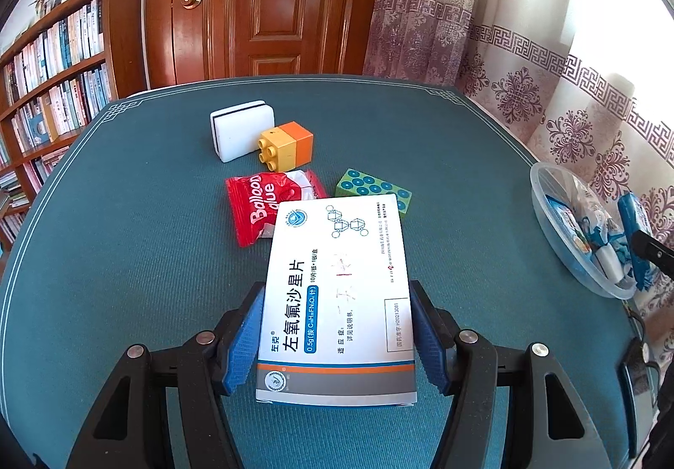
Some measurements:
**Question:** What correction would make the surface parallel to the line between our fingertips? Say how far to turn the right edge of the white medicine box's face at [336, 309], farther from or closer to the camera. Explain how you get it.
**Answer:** Normal (right, down, forward): (-0.11, -0.53, -0.84)
Line between the fingertips: (1.00, 0.01, 0.00)
Result: Turn it 7 degrees farther from the camera

